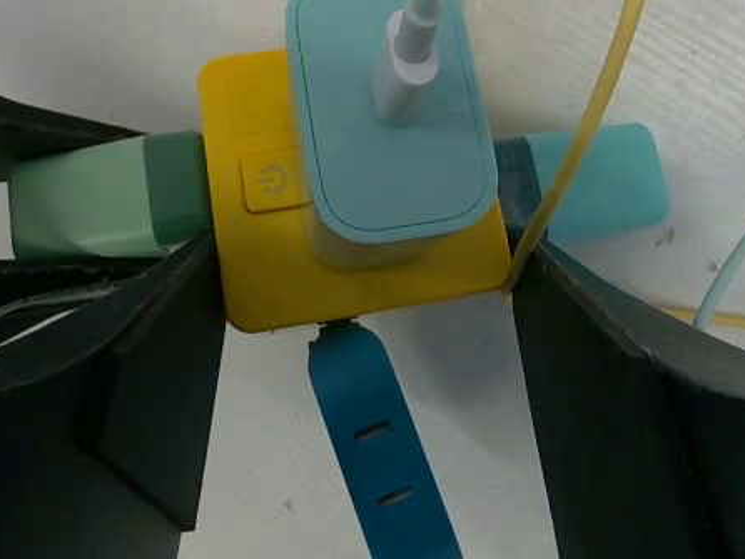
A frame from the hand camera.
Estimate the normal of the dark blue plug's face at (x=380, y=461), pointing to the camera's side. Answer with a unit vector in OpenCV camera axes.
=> (0.03, -0.04, -1.00)
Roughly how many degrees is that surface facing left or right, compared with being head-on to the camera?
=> Right by 2°.
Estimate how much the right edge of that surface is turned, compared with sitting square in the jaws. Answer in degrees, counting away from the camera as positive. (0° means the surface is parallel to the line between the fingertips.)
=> 2
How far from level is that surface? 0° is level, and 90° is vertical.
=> 26°.
